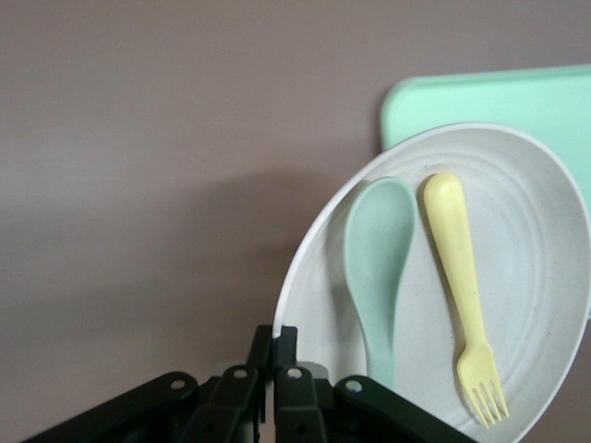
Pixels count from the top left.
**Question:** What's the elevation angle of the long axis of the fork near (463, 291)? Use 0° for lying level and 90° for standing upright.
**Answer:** 3°

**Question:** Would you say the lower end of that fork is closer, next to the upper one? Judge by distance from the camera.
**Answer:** nope

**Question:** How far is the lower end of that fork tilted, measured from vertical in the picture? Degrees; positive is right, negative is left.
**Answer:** 12

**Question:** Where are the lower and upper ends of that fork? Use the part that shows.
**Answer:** (493, 427) and (438, 174)

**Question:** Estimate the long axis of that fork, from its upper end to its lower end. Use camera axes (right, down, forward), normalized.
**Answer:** x=0.32, y=0.92, z=0.25

